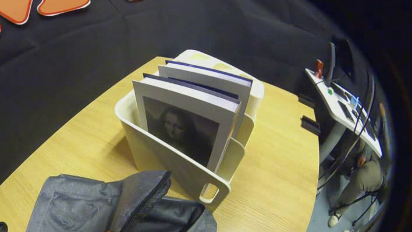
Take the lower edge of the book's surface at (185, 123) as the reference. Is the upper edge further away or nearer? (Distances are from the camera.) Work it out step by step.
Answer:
Normal (right, down, forward): (-0.44, 0.50, -0.74)
Result: Nearer
